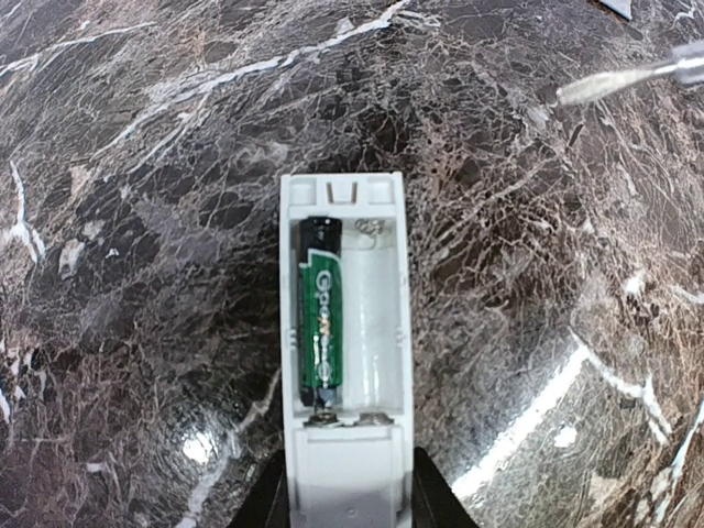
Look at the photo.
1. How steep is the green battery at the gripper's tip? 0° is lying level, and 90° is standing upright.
4°.
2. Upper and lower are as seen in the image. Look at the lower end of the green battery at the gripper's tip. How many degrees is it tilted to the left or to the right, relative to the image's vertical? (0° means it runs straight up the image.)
1° to the right.
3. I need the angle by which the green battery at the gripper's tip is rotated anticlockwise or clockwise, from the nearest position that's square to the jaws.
1° anticlockwise.
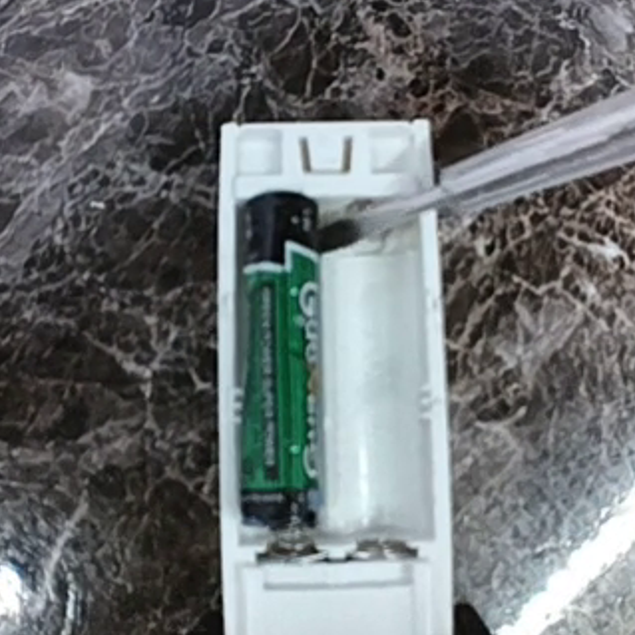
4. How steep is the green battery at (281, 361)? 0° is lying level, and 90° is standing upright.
5°.
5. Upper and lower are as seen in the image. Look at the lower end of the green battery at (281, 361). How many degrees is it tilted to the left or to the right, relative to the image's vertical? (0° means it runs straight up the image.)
0°.
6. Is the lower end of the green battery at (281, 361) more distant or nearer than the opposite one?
Nearer.
